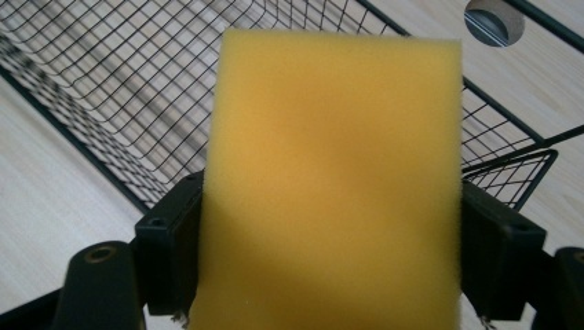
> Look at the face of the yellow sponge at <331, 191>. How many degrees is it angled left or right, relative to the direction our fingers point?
2 degrees left
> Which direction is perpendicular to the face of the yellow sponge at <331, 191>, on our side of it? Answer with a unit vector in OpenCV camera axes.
[-0.03, -0.05, -1.00]
